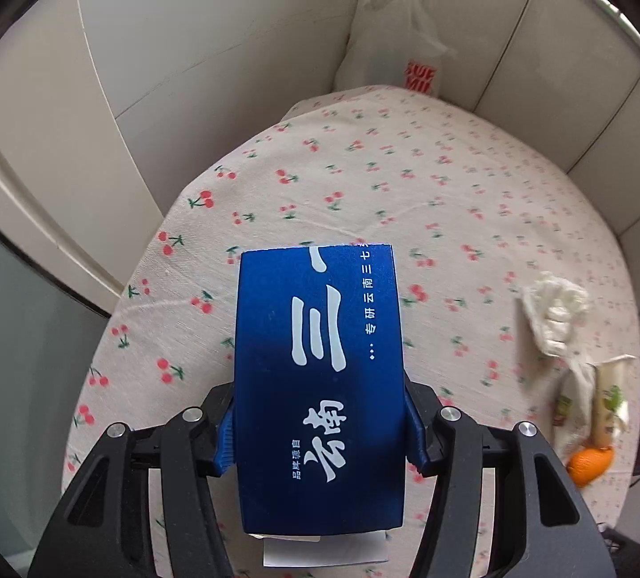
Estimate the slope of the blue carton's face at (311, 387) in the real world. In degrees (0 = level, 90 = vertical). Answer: 7 deg
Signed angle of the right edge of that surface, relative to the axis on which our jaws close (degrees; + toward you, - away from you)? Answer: -1
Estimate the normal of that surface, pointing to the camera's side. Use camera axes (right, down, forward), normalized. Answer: [0.02, -0.30, -0.95]
